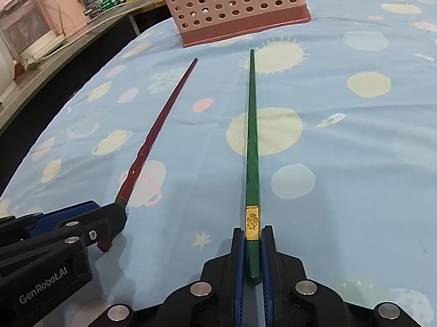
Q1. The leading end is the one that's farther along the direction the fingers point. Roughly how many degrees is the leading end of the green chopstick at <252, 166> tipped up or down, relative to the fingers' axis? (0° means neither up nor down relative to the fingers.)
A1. Up by 33°

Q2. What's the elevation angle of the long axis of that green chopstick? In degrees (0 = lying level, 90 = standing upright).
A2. 2°

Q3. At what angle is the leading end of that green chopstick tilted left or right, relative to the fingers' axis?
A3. Left by 1°

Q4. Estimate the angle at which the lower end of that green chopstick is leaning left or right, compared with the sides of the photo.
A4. 0°

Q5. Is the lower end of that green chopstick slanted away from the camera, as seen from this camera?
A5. No

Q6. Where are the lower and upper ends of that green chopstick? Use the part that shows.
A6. <253, 284> and <252, 49>

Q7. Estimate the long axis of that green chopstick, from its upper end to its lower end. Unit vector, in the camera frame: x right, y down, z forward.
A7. (-0.08, 0.72, -0.69)

